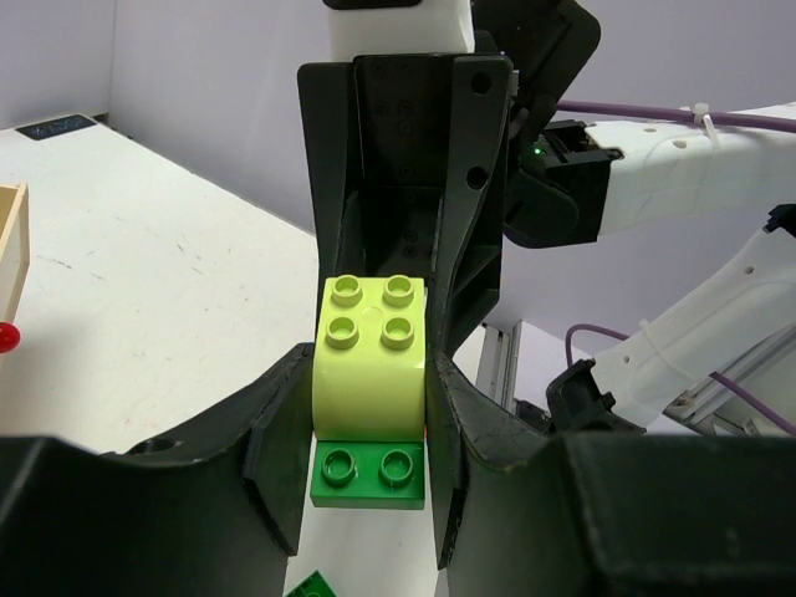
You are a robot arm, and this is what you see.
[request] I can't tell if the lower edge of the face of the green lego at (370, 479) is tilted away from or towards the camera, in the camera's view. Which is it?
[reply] towards the camera
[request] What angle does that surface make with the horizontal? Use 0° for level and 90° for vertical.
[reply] 27°
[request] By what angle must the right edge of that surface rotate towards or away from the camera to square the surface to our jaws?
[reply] turn it 1° away from the camera
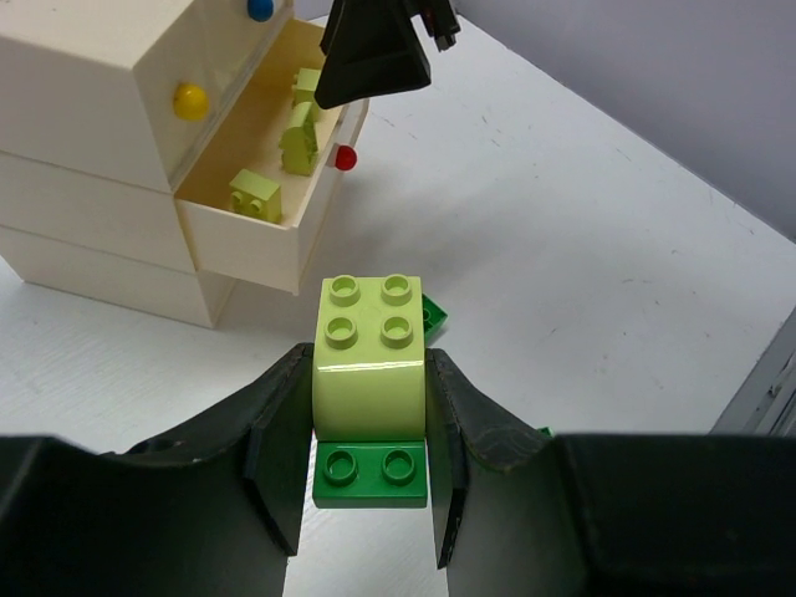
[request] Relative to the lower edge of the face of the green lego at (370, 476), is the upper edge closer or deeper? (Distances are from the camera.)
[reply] deeper
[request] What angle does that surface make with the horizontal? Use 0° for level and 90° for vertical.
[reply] 11°
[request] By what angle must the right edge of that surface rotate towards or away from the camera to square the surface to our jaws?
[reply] turn it 2° away from the camera
